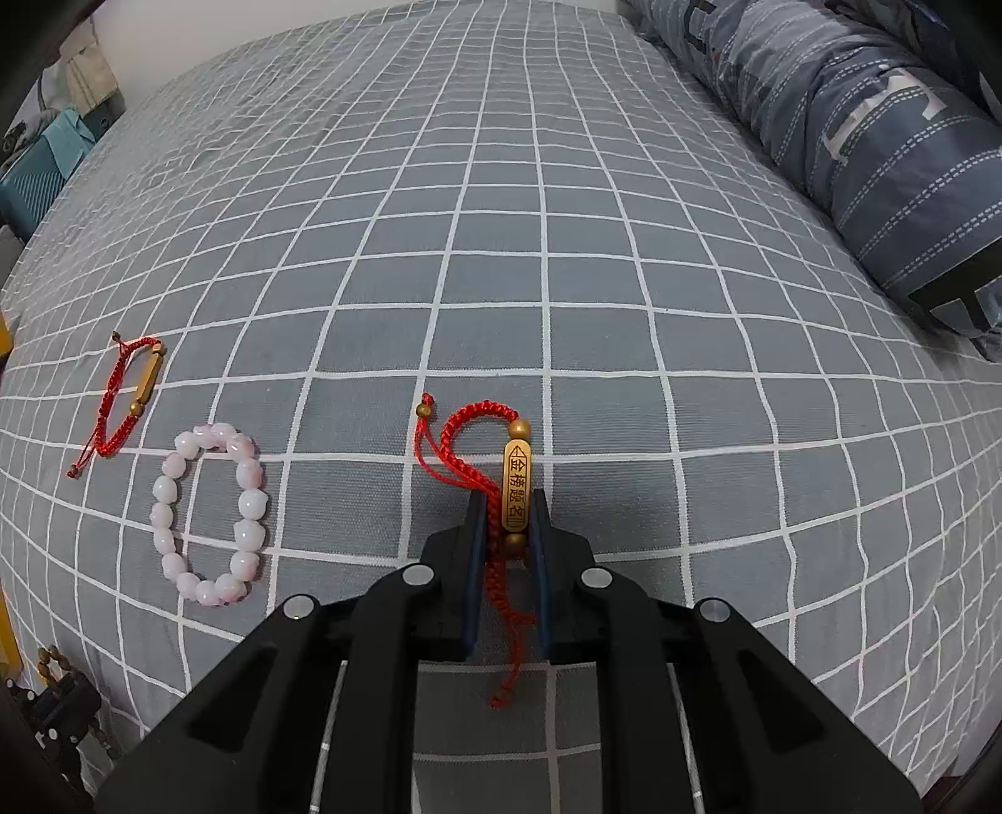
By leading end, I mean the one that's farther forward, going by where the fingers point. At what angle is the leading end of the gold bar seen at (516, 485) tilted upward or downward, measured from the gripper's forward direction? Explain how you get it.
Ends: upper (518, 439); lower (514, 532)
Axis, lower to upper (right, down, forward): x=0.06, y=-0.91, z=0.40
Fingers: x=0.02, y=-0.25, z=0.97
Result: up by 51°
